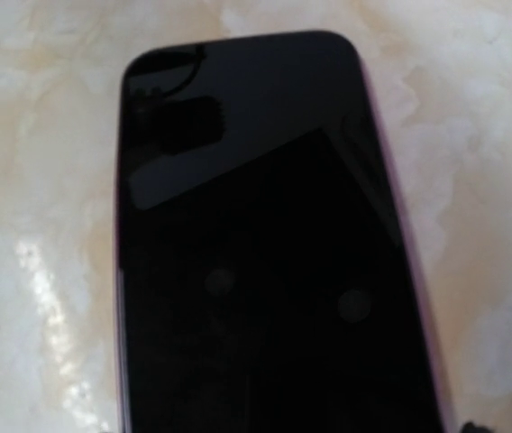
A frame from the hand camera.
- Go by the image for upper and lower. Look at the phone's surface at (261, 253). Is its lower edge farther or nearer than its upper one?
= Nearer.
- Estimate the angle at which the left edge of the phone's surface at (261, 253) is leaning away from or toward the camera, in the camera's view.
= 0°.
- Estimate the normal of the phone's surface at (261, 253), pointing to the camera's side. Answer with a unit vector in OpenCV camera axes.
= [-0.01, -0.32, -0.95]
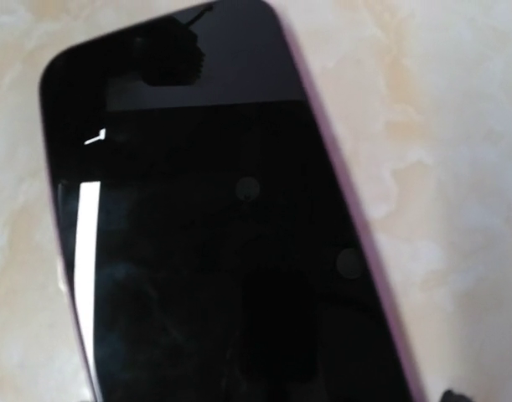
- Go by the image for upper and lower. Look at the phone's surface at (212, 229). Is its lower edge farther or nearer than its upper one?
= Nearer.
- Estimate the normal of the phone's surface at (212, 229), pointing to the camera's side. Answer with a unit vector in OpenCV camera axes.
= [-0.05, -0.22, -0.98]
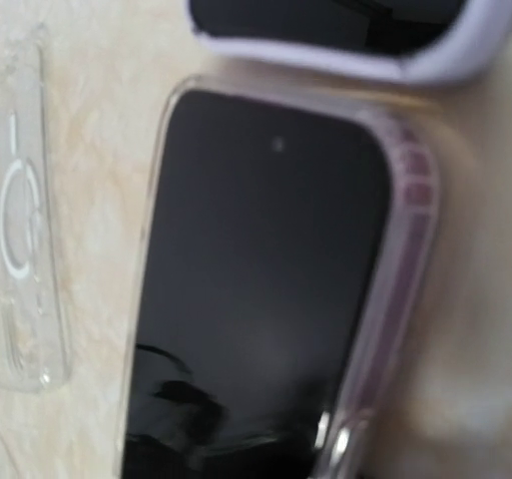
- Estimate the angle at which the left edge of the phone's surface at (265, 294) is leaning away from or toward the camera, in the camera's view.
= Away from the camera by 46°.
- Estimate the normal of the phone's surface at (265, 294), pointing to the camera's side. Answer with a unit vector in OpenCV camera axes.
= [-0.72, 0.04, -0.69]
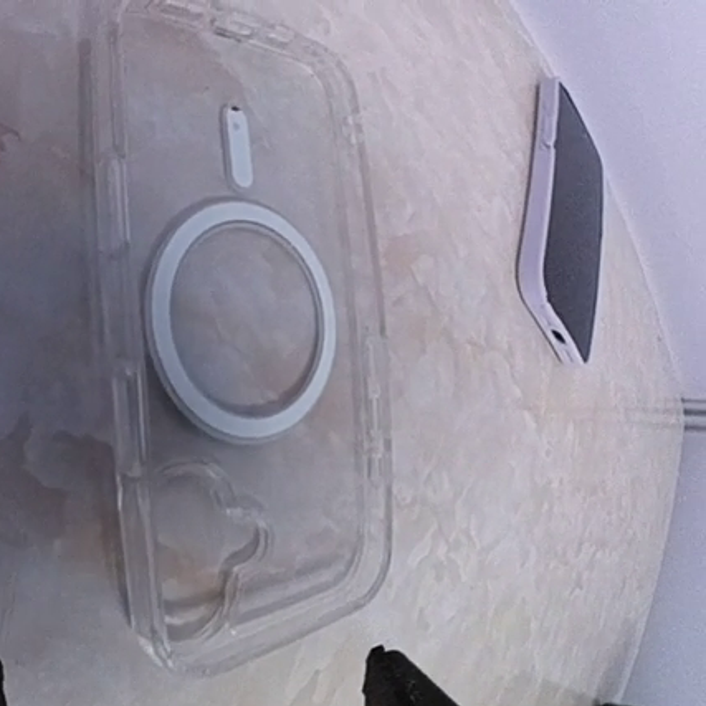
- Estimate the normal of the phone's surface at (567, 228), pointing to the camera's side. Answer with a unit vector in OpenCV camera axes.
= [0.75, -0.04, -0.66]
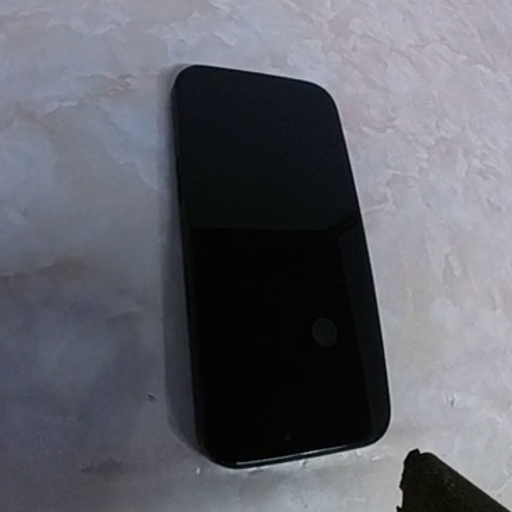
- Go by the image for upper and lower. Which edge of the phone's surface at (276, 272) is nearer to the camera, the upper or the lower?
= The lower edge.
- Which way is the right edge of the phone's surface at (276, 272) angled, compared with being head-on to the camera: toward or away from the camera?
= Away from the camera.
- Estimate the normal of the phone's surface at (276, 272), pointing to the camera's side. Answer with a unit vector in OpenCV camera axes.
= [0.36, -0.29, -0.88]
